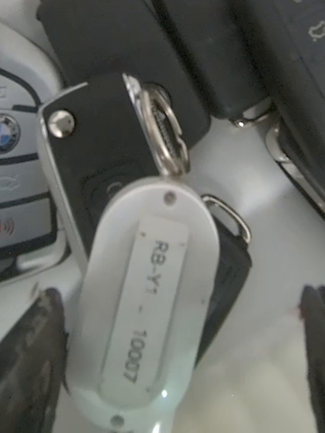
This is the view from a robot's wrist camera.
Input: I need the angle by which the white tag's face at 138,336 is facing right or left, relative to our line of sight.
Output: 4 deg left
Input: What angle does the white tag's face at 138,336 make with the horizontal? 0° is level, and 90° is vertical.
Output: 12 deg
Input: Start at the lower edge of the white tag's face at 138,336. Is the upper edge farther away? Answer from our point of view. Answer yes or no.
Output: no
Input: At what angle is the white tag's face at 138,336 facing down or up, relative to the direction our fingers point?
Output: 27 deg up
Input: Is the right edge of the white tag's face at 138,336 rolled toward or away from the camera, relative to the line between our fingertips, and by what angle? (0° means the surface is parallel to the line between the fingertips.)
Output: 2 deg away from the camera
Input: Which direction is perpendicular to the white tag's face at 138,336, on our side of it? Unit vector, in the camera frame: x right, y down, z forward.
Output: x=-0.02, y=0.30, z=-0.95
